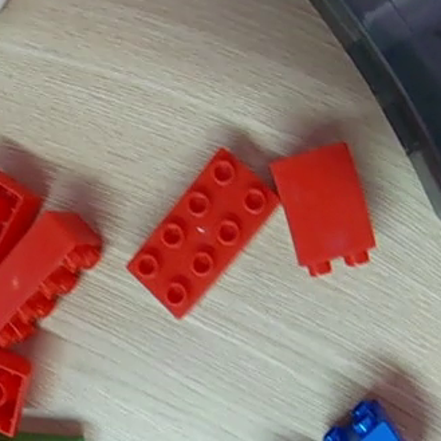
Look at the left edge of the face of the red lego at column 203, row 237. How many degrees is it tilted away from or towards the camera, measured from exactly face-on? 11 degrees away
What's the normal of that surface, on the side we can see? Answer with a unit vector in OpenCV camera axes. x=-0.16, y=-0.06, z=-0.99
